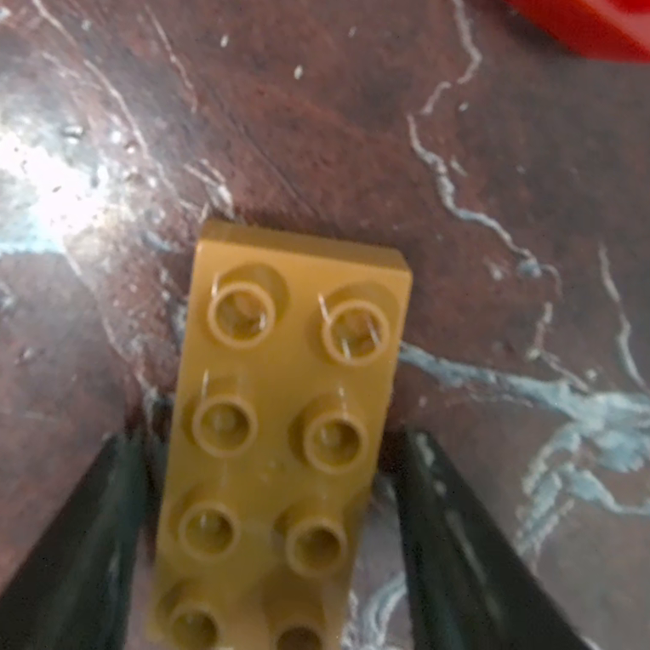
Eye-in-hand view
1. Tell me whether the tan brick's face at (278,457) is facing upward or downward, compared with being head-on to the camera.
Downward.
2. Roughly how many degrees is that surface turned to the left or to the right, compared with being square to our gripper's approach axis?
To the right by 2°.
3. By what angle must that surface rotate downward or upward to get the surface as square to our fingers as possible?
Turn it downward by 19°.
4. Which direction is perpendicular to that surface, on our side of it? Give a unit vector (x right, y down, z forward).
x=0.12, y=0.42, z=-0.90
